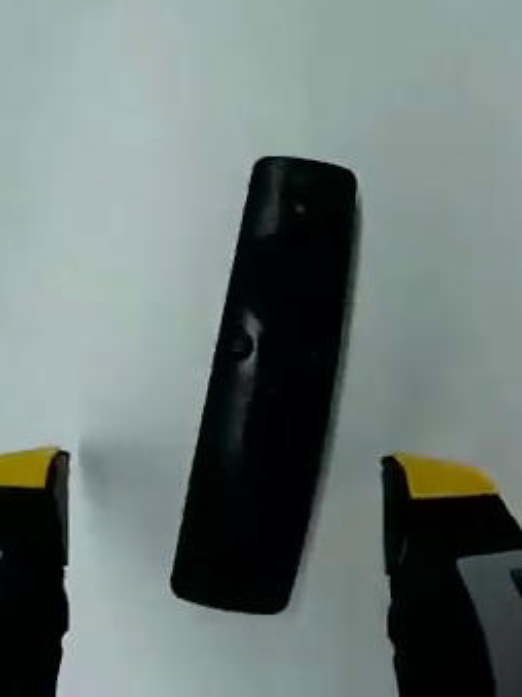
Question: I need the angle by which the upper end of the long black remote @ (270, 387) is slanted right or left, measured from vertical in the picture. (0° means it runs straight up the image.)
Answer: 9° right

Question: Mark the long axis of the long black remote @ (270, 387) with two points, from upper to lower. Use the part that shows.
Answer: (301, 159) and (227, 610)

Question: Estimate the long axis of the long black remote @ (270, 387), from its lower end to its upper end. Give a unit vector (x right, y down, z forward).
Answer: [0.15, -0.98, 0.13]

